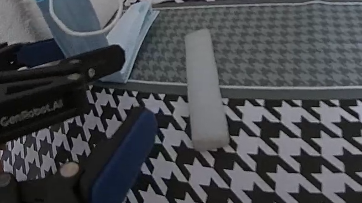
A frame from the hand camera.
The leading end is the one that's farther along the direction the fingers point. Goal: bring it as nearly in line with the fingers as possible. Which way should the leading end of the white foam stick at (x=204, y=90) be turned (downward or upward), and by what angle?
Turn it downward by 21°.

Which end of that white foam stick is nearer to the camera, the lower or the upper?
The lower end.

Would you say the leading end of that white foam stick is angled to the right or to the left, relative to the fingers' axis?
To the left.

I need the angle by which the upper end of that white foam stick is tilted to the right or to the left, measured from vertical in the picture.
To the left by 7°.

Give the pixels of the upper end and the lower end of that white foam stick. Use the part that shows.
(x=197, y=29) and (x=212, y=150)

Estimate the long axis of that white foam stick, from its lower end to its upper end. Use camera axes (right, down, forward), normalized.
[-0.03, -0.76, 0.65]

